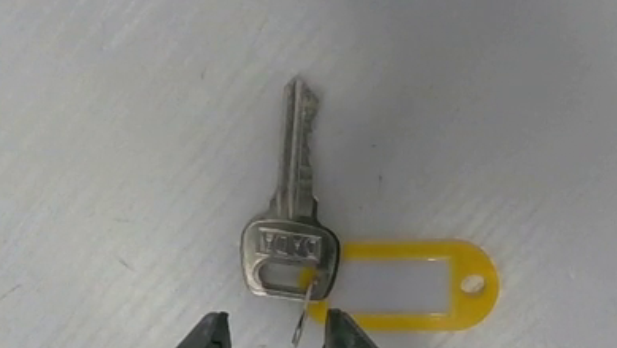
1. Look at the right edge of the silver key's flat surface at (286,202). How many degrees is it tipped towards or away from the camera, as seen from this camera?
17 degrees towards the camera
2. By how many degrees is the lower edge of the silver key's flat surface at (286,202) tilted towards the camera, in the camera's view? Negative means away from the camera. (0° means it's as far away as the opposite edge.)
-9
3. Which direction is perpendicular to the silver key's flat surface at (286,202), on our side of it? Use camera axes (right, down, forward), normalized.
x=-0.26, y=0.11, z=-0.96
